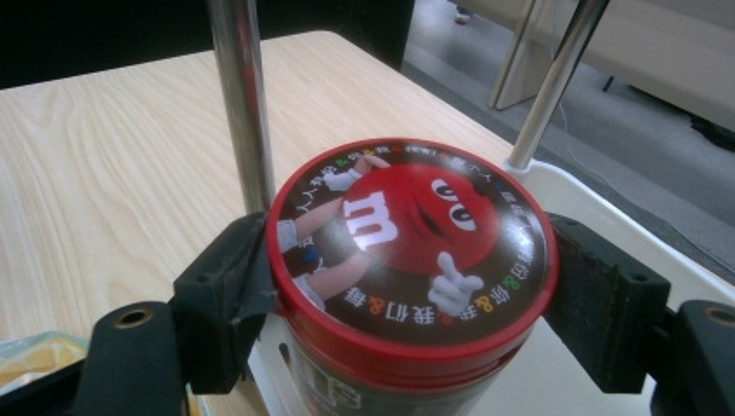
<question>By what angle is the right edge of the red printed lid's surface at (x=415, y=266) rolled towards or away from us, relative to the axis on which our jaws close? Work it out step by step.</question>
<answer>Normal (right, down, forward): [0.05, -0.67, -0.74]
Line between the fingertips: [1.00, 0.01, 0.01]
Result: Away from us by 2 degrees</answer>
